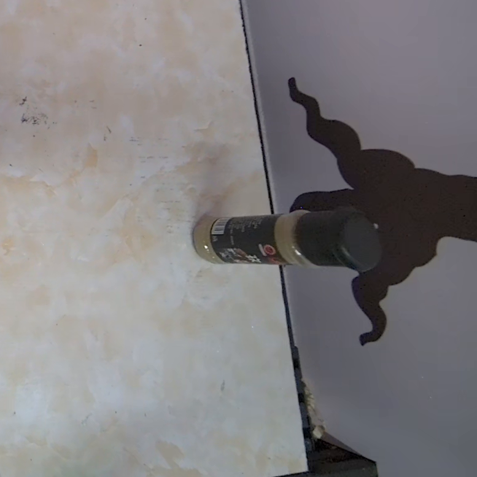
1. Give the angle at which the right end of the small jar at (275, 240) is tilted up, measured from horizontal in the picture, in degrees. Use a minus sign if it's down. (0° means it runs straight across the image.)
2
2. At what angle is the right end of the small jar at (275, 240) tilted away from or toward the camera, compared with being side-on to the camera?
32° toward the camera
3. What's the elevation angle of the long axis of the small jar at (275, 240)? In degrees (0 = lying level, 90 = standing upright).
85°
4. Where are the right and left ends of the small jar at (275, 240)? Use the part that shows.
(378, 236) and (193, 243)
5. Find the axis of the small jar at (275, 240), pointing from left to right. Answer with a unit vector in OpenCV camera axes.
x=0.82, y=-0.11, z=-0.56
